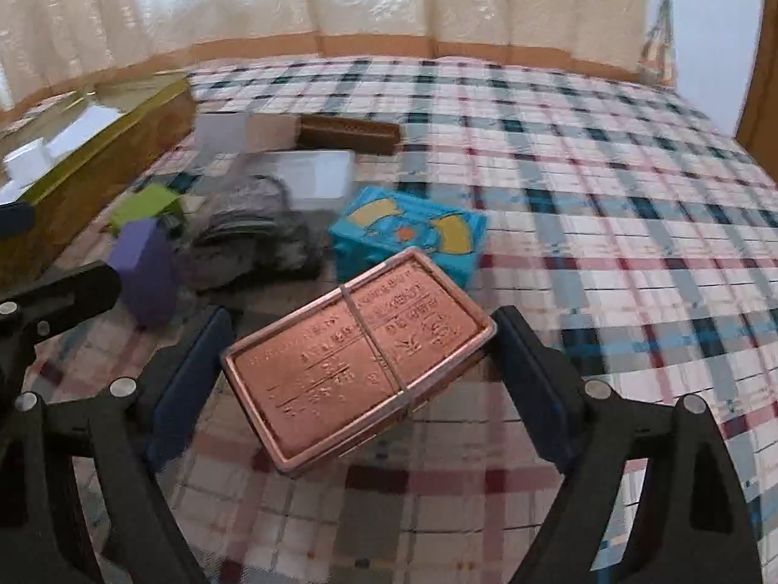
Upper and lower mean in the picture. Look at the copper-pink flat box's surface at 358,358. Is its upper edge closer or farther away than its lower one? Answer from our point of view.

farther away

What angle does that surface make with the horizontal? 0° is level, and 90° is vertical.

6 degrees

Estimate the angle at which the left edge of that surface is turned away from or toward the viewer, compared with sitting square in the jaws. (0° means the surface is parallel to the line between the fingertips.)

3 degrees away from the viewer

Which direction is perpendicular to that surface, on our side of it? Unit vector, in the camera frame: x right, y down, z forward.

[0.02, -0.55, -0.84]

